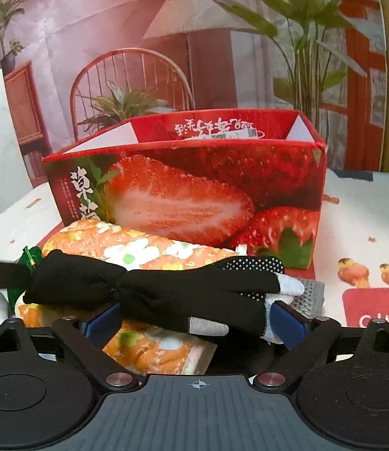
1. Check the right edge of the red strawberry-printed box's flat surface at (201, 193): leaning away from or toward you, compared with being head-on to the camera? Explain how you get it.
Normal (right, down, forward): x=-0.29, y=0.53, z=-0.80
Result: Toward
